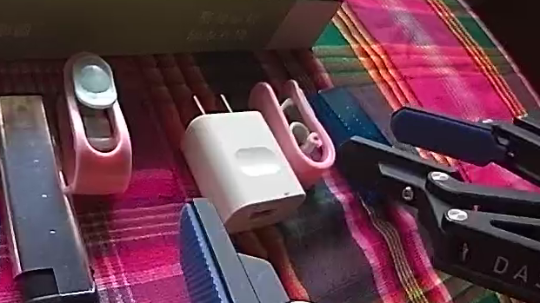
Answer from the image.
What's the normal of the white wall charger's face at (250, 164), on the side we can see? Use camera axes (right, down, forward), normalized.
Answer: (0.48, -0.60, -0.64)
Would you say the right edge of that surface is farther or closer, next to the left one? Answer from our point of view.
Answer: farther
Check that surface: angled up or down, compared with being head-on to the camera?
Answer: up
